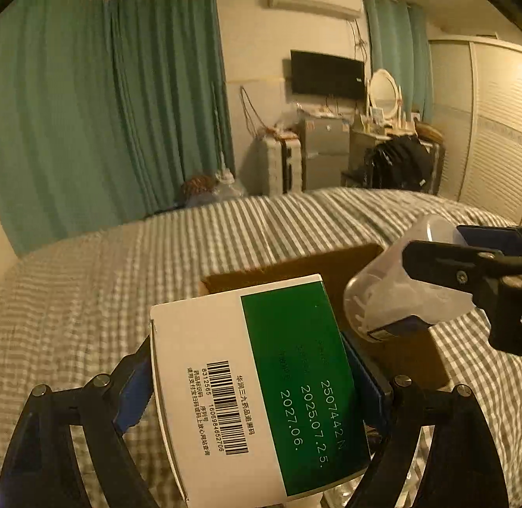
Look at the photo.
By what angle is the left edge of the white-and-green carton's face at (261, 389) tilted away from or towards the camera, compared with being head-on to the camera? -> towards the camera by 2°
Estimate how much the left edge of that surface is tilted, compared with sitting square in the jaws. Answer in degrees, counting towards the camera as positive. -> -1
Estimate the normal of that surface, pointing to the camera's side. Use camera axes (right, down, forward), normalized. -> [0.03, -0.53, -0.85]
